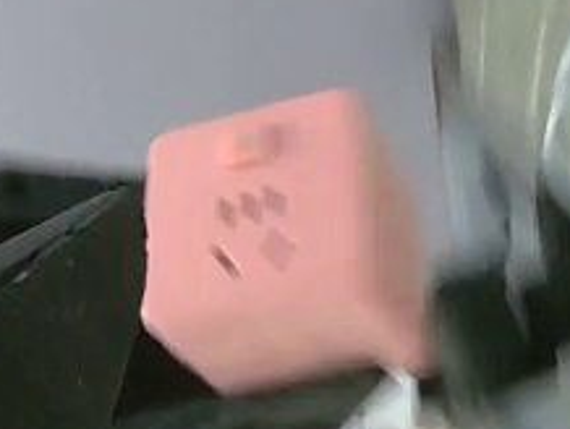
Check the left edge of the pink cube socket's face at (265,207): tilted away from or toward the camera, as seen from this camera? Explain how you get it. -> Normal (right, down, forward): (-0.39, -0.44, -0.81)
Result: away
